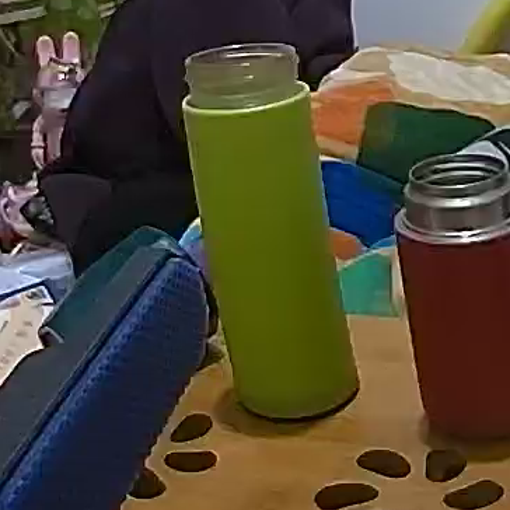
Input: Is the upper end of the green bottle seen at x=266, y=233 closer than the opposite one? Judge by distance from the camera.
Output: Yes.
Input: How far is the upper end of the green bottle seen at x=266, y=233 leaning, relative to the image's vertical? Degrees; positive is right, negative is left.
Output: -9
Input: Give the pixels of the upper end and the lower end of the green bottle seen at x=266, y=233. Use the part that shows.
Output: x=240, y=45 and x=302, y=418
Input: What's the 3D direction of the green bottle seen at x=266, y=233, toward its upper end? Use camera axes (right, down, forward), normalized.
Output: x=-0.15, y=-0.91, z=-0.40
